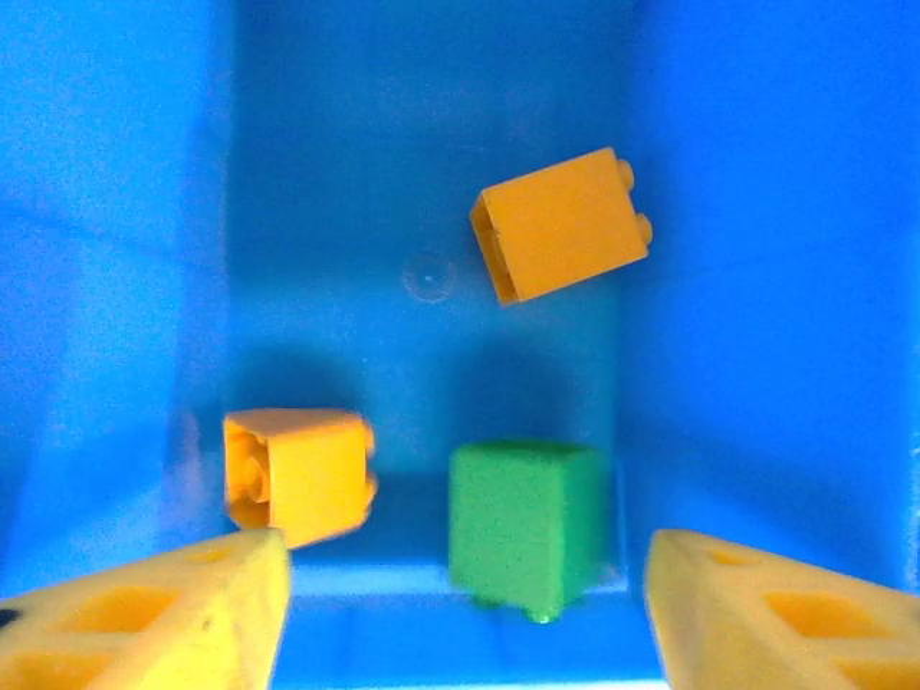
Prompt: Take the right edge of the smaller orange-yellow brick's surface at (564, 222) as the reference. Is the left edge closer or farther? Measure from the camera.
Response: closer

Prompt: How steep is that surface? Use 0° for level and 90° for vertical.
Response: 1 degree

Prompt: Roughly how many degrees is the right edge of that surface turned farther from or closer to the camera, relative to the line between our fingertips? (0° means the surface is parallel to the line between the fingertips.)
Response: 7 degrees farther from the camera

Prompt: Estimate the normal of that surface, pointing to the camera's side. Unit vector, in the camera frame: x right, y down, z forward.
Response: x=0.10, y=0.04, z=-0.99

